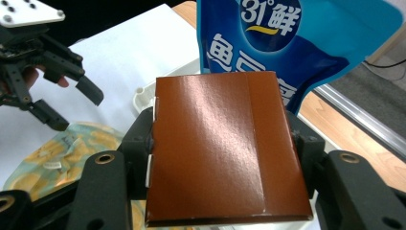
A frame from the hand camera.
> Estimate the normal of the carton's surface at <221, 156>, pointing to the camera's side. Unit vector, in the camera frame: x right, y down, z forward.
[-0.02, -0.48, -0.88]
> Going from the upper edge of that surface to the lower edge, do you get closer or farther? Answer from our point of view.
closer
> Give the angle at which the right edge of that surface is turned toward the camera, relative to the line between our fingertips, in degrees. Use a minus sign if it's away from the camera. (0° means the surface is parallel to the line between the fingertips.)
2
